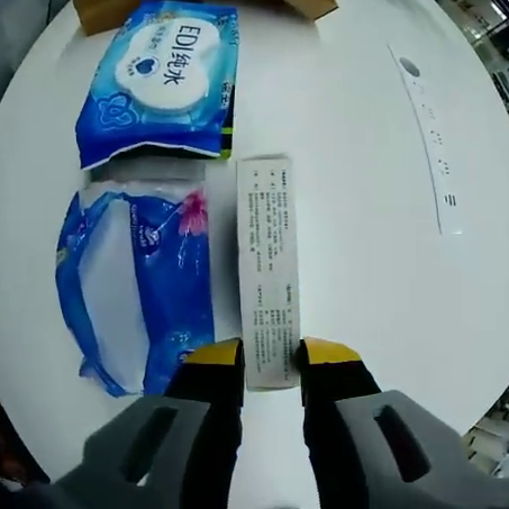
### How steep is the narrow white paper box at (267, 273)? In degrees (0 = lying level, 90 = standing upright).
1 degree

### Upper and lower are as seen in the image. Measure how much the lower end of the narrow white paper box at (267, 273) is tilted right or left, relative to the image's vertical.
2 degrees right

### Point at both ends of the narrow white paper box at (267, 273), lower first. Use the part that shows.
(272, 390) and (263, 156)

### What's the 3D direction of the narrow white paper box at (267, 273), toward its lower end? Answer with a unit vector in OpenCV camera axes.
[0.04, 1.00, -0.02]

